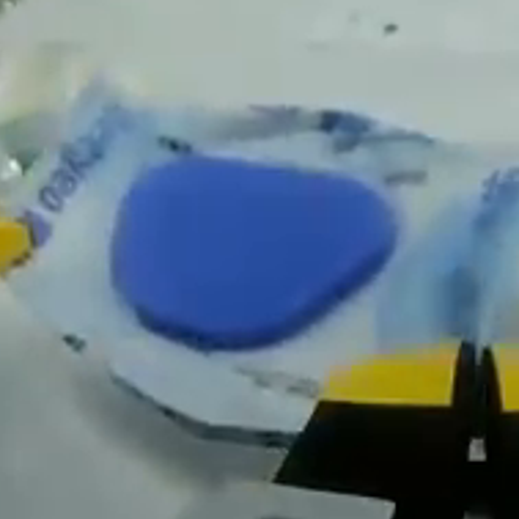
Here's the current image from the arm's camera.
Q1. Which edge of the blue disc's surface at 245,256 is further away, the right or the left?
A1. the left edge

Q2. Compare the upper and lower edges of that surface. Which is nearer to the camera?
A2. the lower edge

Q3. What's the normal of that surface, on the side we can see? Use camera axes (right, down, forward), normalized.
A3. x=-0.44, y=-0.53, z=-0.72

